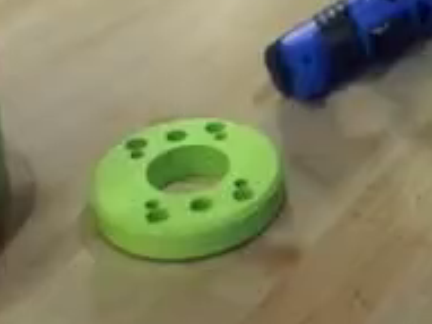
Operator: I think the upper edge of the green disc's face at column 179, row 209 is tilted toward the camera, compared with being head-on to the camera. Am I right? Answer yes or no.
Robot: no
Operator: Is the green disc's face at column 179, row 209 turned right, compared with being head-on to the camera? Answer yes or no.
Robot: no
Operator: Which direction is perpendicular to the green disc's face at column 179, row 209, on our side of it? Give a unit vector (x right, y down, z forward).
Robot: [-0.12, -0.78, -0.62]
